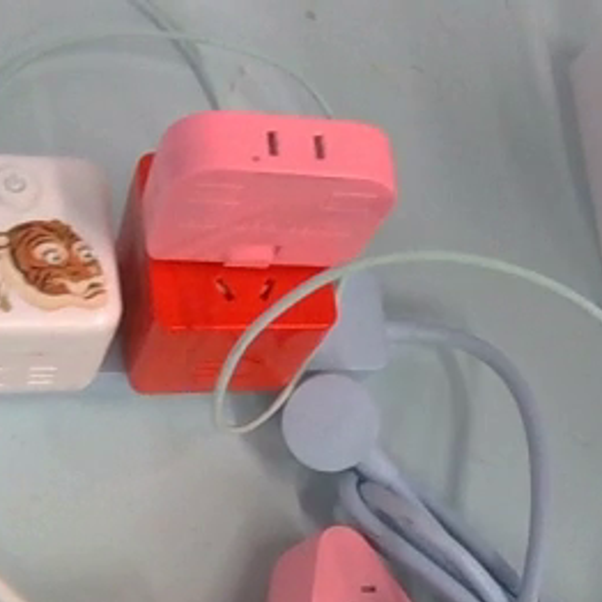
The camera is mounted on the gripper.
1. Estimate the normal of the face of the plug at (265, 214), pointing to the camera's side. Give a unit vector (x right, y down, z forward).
(0.11, 0.91, -0.40)
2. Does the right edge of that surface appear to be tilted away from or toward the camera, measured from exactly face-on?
Away.
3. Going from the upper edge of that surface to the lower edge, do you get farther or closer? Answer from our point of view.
Farther.
